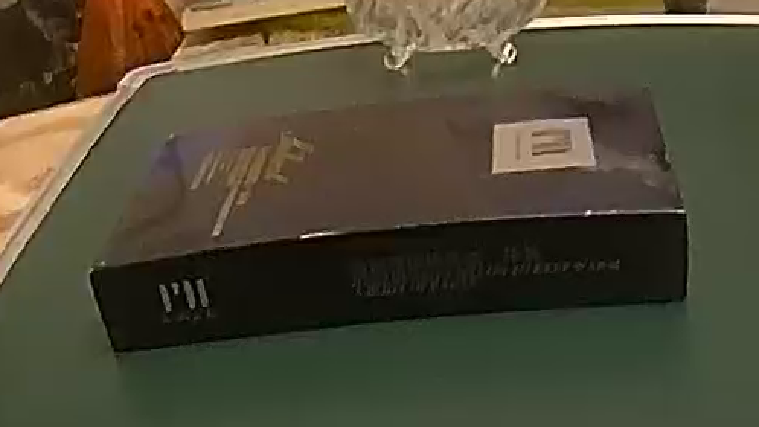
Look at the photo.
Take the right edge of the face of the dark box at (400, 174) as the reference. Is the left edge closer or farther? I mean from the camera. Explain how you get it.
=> Normal (right, down, forward): (-0.14, -0.88, -0.44)
Result: farther
